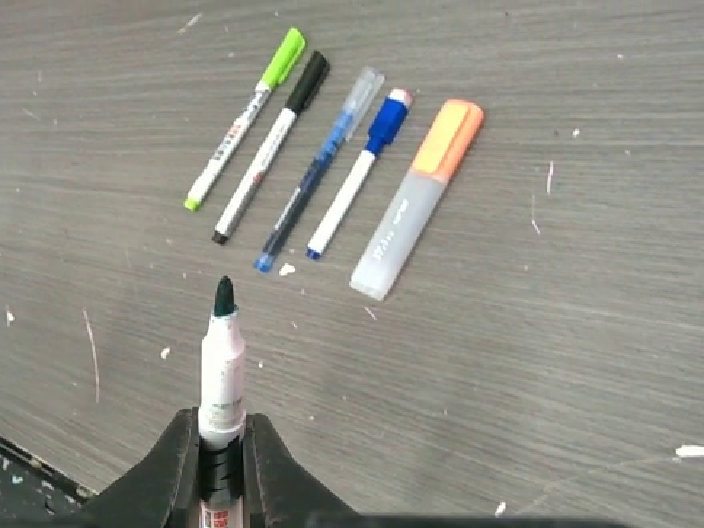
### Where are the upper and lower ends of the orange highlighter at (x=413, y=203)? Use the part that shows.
(x=468, y=101) and (x=364, y=294)

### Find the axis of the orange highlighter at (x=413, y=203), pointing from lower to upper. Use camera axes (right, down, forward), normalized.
x=0.46, y=-0.88, z=0.08

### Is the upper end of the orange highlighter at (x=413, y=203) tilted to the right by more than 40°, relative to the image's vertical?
Nope

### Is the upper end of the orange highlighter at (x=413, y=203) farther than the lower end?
Yep

